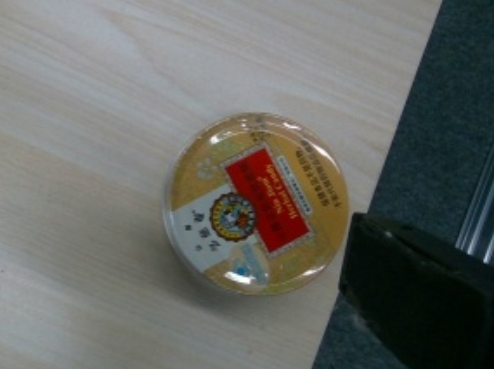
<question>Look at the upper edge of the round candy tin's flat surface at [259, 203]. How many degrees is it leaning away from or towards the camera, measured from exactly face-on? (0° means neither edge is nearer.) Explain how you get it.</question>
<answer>Normal (right, down, forward): [0.34, -0.14, -0.93]
Result: Away by 6 degrees</answer>
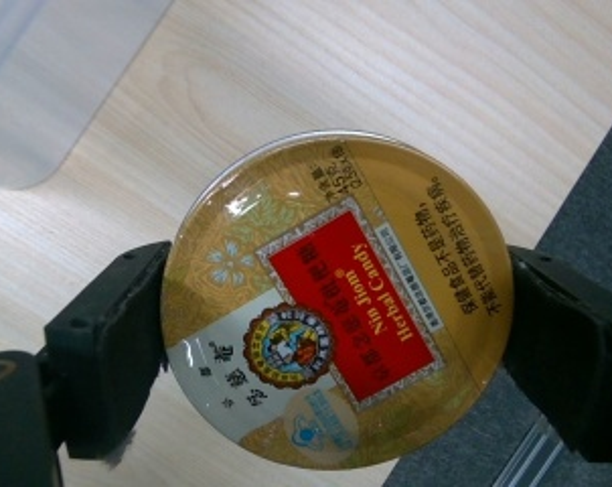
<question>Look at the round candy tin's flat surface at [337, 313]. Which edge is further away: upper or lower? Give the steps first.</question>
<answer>Normal (right, down, forward): [0.08, 0.16, -0.98]
Result: Lower</answer>
